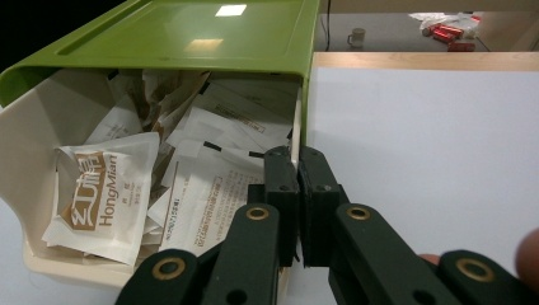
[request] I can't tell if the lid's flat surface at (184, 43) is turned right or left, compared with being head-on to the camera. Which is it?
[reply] Left
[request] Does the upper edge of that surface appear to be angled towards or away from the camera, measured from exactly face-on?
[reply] Away
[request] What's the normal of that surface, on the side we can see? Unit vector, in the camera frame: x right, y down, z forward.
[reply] [-0.07, -0.74, -0.67]
